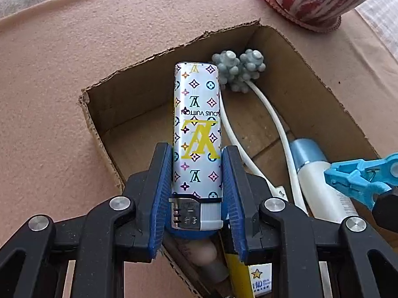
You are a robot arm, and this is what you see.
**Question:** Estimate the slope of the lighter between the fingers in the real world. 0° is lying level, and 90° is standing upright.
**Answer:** 11°

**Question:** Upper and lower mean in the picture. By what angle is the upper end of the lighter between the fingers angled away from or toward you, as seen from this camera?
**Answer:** Away by 8°

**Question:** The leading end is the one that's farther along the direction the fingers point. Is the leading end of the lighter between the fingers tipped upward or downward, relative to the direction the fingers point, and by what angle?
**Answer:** Up by 52°

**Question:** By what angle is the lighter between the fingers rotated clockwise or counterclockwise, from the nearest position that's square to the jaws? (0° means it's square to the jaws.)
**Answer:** CCW by 2°

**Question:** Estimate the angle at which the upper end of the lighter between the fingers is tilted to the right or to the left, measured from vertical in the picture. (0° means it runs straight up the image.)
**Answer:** Left by 1°

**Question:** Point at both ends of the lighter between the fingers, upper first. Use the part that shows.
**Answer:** (195, 62) and (199, 238)

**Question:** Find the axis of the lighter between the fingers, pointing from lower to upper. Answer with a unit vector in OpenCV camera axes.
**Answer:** [-0.02, -0.99, 0.14]

